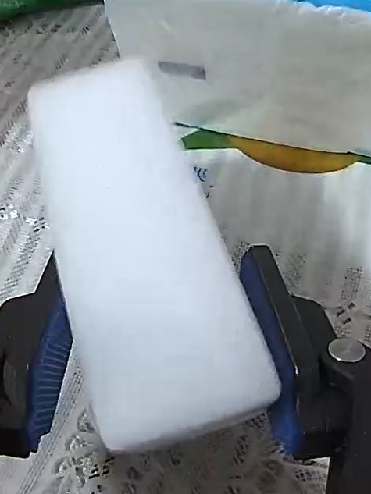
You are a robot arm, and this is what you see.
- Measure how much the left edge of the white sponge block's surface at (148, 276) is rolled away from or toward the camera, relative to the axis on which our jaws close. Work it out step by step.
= Normal (right, down, forward): x=-0.07, y=-0.39, z=-0.92
Line between the fingertips: x=1.00, y=0.00, z=0.05
Result: 7° away from the camera
